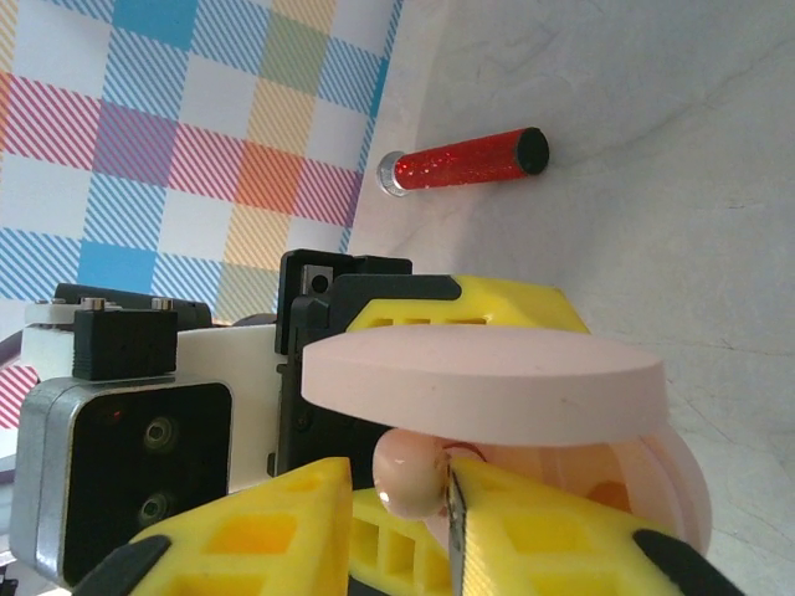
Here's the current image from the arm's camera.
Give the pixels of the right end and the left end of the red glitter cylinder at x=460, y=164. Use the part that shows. x=549, y=150 and x=377, y=177
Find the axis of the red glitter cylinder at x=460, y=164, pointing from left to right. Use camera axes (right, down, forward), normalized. x=0.54, y=0.13, z=-0.83
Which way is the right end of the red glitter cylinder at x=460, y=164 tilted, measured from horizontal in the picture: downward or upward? Up
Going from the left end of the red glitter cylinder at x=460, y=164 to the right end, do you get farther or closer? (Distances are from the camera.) Closer
